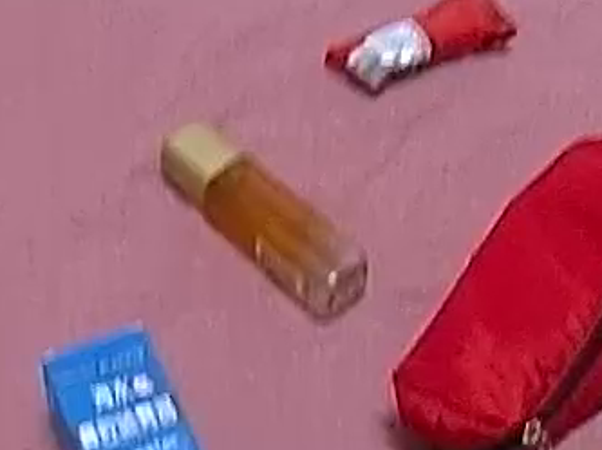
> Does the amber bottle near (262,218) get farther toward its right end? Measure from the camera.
No
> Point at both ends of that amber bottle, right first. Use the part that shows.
(356,303) and (168,134)
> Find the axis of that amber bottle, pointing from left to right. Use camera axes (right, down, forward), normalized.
[0.68, 0.61, -0.41]
